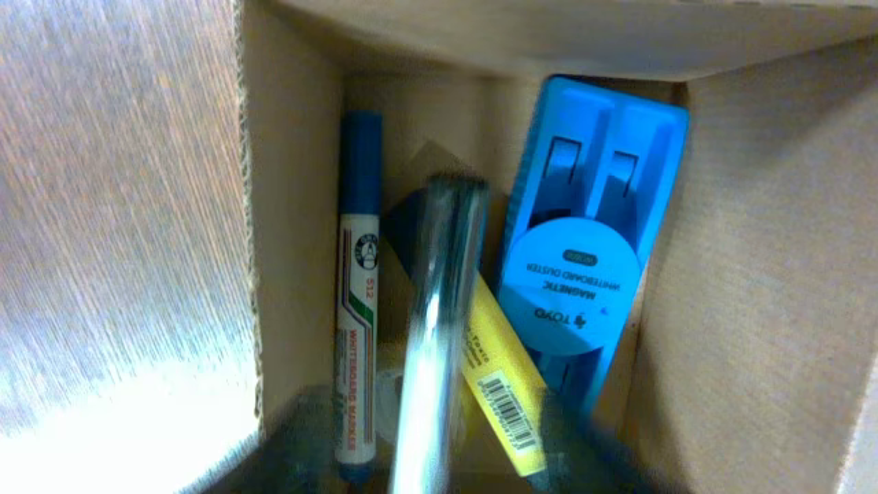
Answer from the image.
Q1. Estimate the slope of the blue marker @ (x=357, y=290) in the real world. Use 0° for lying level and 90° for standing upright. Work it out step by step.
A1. Ends: lower (x=353, y=484); upper (x=362, y=112)
Axis, upper to lower (right, down, forward): x=-0.03, y=1.00, z=-0.01
Up: x=0.01, y=0.23, z=-0.97
Result: 14°

